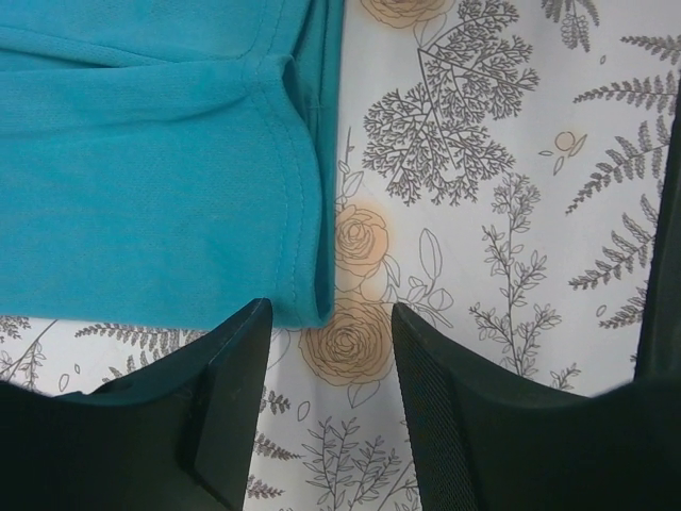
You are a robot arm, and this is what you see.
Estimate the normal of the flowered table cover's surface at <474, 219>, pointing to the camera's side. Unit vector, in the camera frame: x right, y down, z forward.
x=-0.07, y=0.04, z=-1.00
